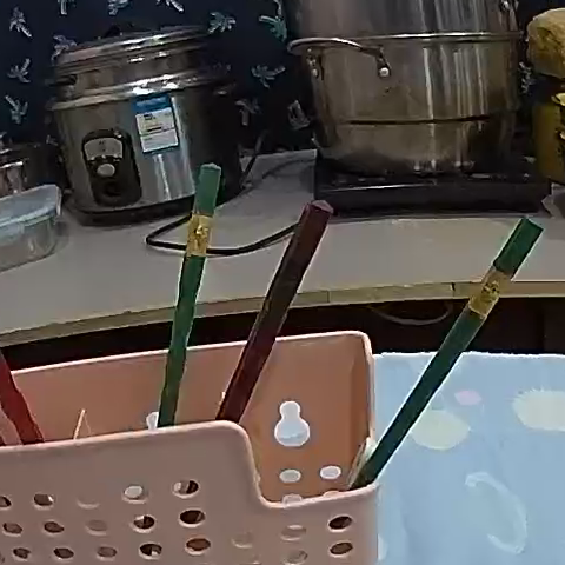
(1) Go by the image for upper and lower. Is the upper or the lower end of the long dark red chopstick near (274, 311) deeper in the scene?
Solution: Lower
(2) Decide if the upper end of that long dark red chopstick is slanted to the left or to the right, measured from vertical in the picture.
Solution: Right
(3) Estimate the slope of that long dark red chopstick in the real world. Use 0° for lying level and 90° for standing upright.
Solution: 62 deg
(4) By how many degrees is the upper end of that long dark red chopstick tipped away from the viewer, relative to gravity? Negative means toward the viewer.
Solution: 0
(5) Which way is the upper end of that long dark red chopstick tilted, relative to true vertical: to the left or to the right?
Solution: Right
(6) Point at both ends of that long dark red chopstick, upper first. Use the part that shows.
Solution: (322, 200) and (226, 422)
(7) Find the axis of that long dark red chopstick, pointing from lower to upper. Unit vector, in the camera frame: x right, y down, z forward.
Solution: (0.37, -0.87, -0.32)
